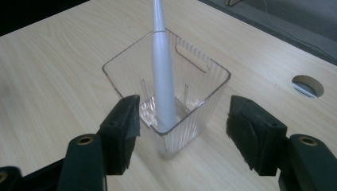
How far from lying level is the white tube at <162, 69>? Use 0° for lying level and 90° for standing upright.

40 deg

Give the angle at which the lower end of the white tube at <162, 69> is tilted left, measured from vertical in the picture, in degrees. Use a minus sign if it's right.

-4

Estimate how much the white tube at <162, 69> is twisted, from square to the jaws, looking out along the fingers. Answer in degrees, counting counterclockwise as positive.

5

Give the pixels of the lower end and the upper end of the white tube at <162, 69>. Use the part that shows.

<167, 131> and <157, 0>

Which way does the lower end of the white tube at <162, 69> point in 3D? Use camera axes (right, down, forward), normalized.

x=0.07, y=0.99, z=0.10

